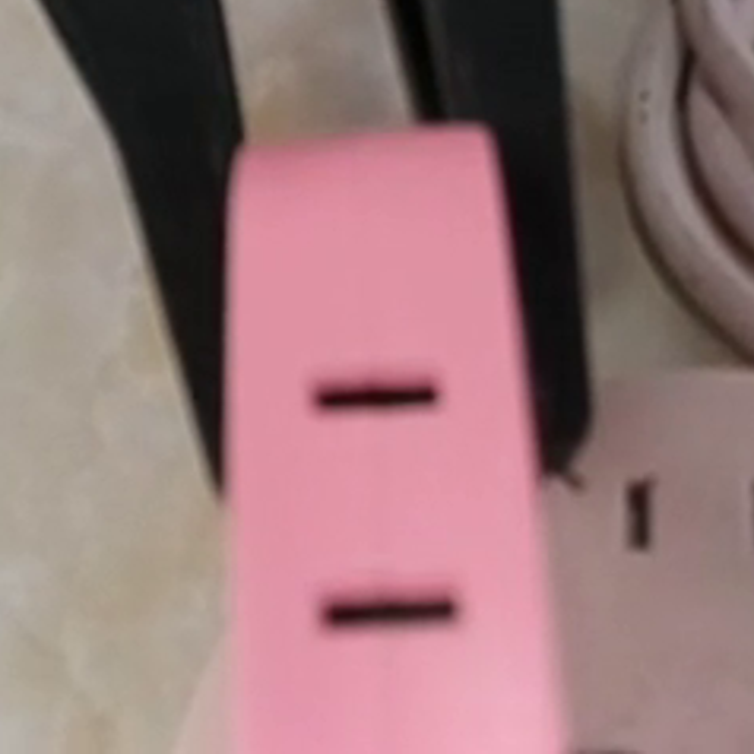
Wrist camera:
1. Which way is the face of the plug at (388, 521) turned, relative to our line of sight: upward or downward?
Up.
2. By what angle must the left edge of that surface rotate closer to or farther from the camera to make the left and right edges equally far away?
Turn it 5 degrees closer to the camera.
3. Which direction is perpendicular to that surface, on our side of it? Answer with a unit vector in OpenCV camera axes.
x=-0.09, y=-0.49, z=-0.87
